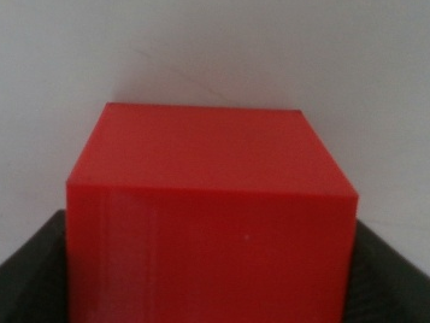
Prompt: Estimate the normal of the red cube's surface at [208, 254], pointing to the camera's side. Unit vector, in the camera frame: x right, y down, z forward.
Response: (0.06, 0.38, -0.92)

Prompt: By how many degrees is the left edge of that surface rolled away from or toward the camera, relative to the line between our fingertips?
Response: Away by 1°

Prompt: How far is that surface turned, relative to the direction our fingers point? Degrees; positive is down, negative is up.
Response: -4

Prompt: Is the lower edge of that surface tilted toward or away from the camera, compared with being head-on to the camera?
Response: Away

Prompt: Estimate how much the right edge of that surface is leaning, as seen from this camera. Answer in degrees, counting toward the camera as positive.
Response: -3

